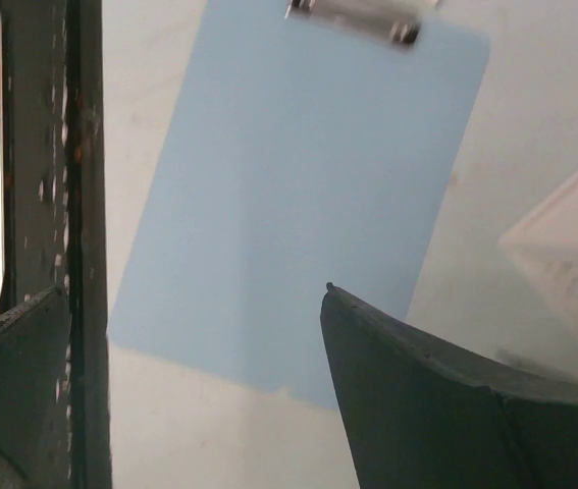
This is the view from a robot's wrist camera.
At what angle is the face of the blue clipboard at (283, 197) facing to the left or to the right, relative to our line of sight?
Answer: To the right by 12°.
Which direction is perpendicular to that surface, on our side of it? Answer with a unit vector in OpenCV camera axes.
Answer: (0.22, 0.03, -0.98)
